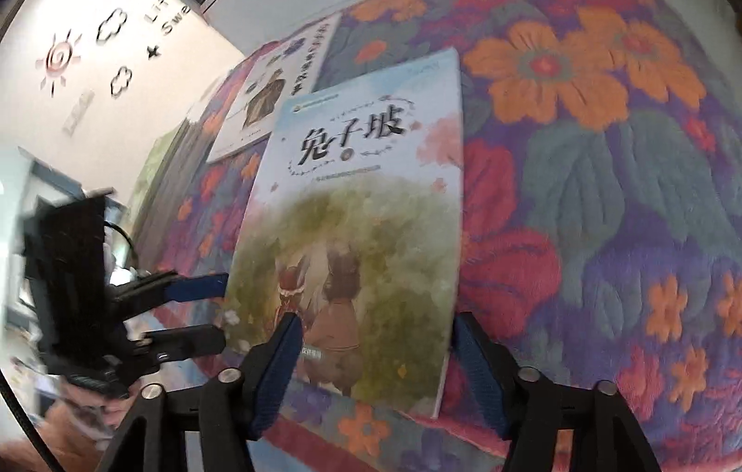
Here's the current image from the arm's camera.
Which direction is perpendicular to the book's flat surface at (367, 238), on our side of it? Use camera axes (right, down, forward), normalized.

[-0.48, -0.34, -0.81]

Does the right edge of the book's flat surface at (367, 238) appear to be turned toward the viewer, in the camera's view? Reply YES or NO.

YES

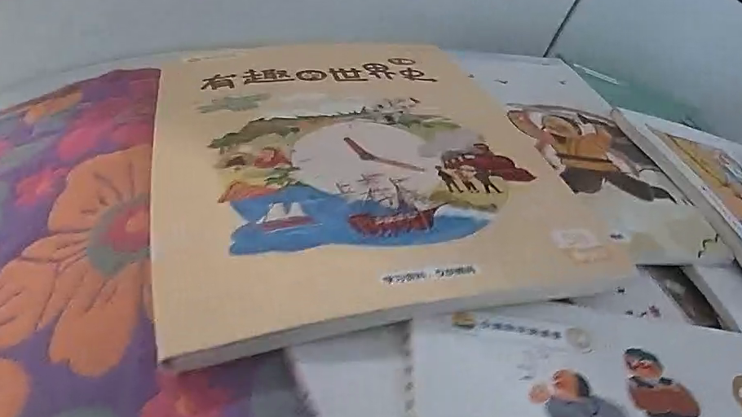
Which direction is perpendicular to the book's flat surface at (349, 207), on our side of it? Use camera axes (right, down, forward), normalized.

[0.14, -0.77, -0.62]

